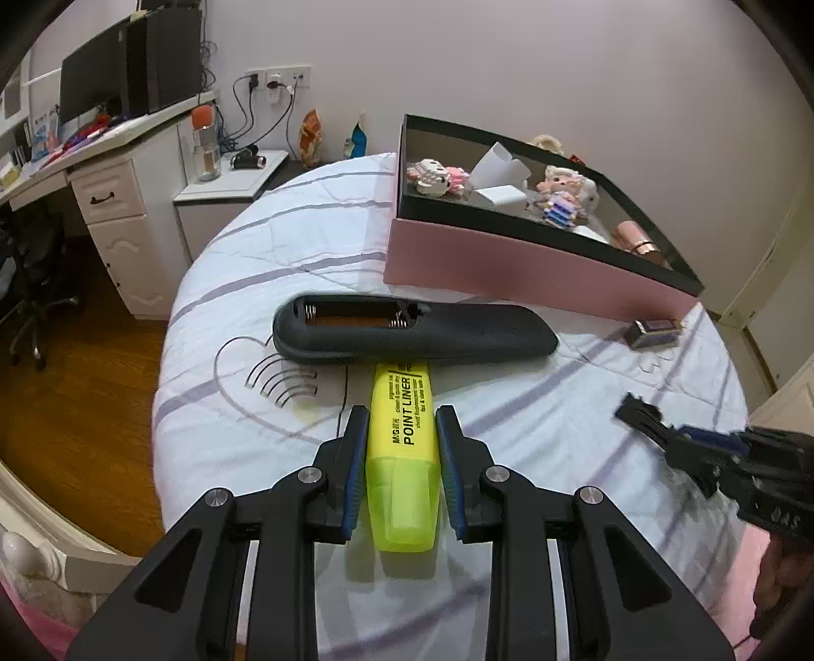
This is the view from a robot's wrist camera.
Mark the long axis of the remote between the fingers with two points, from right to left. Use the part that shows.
(558, 341) and (272, 323)

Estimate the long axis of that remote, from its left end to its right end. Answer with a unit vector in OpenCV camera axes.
x=0.96, y=0.06, z=0.29

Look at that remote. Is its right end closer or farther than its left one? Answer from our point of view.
Farther.

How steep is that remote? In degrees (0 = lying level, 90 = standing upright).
5 deg.

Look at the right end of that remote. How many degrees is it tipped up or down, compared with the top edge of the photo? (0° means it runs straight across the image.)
Down by 4 deg.

